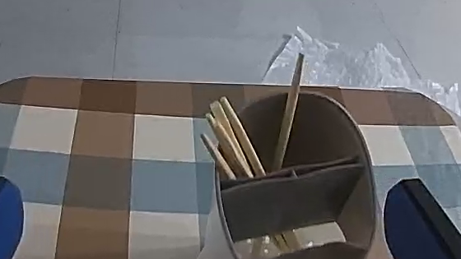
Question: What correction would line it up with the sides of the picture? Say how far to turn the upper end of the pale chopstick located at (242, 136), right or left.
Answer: turn it right by 27 deg

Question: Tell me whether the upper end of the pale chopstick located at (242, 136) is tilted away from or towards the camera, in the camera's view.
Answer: towards

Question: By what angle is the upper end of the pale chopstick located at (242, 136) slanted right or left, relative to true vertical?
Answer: left by 31 deg

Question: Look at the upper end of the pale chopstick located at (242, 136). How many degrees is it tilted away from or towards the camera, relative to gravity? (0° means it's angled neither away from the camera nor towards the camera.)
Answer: towards by 4 deg

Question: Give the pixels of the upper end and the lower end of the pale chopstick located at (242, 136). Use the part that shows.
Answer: (222, 97) and (261, 176)

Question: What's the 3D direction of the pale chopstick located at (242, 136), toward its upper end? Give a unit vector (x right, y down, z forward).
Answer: [-0.35, -0.69, -0.63]

